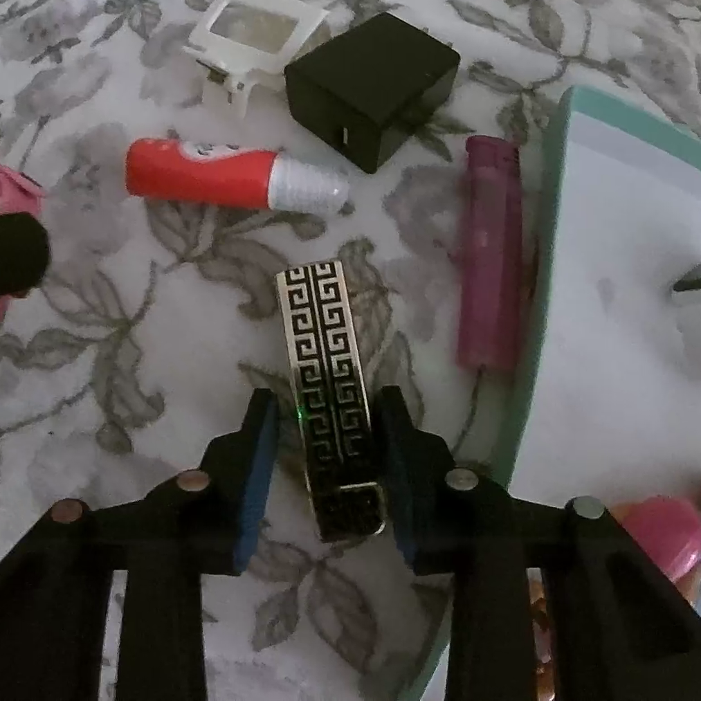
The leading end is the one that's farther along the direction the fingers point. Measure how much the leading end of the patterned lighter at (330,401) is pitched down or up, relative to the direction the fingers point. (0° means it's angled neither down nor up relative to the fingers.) up by 57°
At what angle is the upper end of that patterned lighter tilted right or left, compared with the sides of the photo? left by 10°
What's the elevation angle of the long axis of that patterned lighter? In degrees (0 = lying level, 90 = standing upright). 2°
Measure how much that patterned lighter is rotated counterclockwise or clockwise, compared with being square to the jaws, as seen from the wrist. counterclockwise by 11°
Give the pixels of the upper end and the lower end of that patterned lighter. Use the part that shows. (307,264) and (353,537)
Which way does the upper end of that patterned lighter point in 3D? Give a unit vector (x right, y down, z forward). [-0.18, -0.97, 0.15]
